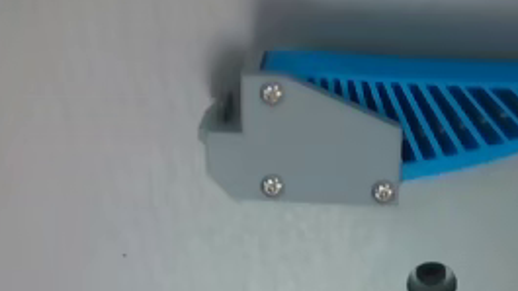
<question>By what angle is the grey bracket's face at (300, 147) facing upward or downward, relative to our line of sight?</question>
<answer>down by 17°</answer>
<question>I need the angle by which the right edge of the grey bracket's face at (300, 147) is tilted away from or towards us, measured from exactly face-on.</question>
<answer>towards by 3°</answer>
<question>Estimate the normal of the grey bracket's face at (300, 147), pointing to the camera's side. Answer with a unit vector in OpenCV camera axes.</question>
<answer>[-0.08, 0.28, -0.96]</answer>
